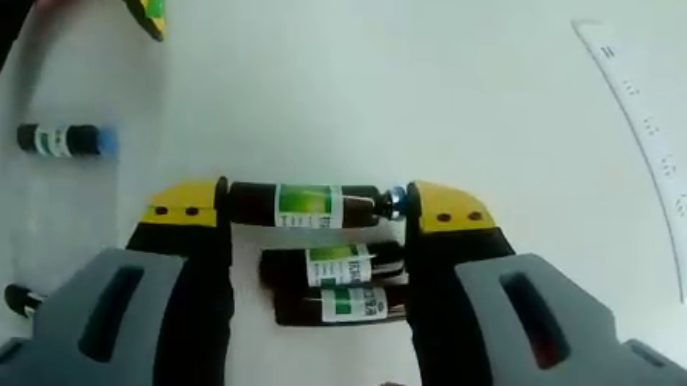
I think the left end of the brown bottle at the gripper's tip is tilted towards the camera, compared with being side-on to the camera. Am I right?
Yes

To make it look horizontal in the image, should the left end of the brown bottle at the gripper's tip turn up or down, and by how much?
Turn it 1 degree up

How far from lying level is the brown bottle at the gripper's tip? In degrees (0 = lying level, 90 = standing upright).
5 degrees

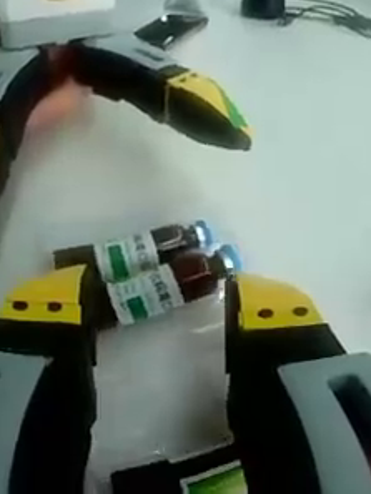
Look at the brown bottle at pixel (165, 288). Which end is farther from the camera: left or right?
Right

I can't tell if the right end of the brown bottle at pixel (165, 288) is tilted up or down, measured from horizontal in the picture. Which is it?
Up

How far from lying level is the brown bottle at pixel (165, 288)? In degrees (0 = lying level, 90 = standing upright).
1 degree

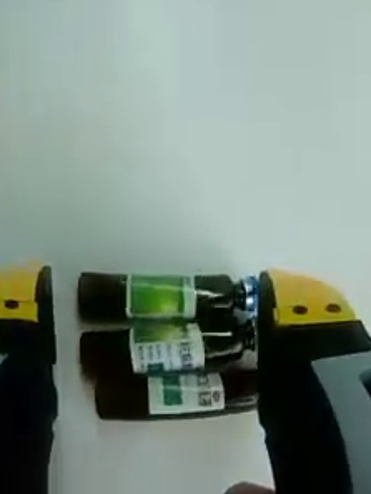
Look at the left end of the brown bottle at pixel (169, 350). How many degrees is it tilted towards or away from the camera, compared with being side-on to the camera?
1 degree towards

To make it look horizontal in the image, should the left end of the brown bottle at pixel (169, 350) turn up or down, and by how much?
Turn it 4 degrees up

